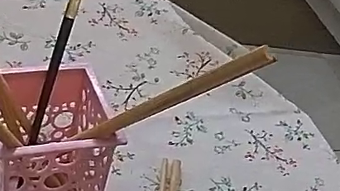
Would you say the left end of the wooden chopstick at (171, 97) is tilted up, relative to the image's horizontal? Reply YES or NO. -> NO
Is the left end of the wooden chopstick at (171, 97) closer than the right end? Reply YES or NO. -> NO
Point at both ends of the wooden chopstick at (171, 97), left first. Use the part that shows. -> (72, 144) and (272, 52)
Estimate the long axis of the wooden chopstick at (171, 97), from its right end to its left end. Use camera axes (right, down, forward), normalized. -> x=-0.74, y=0.35, z=0.58
